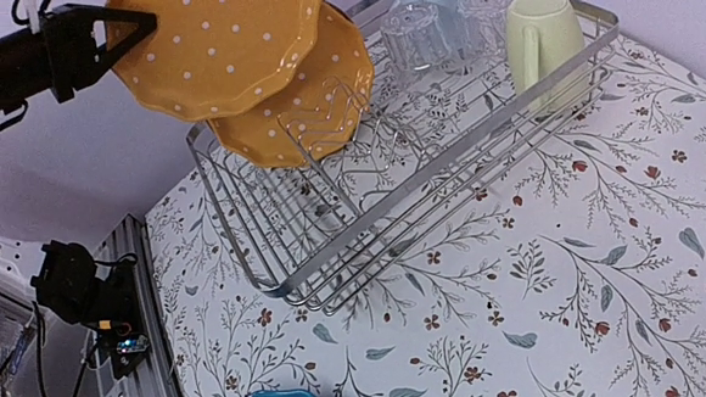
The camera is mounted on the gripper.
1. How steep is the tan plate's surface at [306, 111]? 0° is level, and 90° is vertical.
68°.
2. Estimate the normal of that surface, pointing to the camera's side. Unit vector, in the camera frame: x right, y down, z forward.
x=0.24, y=0.29, z=-0.92
